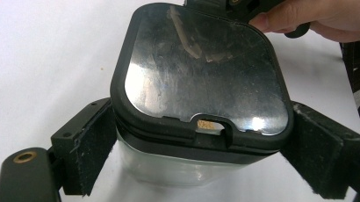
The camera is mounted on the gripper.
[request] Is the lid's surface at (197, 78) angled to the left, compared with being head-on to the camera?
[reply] No
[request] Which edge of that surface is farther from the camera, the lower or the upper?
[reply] Upper
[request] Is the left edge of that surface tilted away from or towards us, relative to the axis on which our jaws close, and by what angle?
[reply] Towards by 11 degrees
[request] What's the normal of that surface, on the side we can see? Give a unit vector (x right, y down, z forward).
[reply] [0.21, -0.49, -0.85]
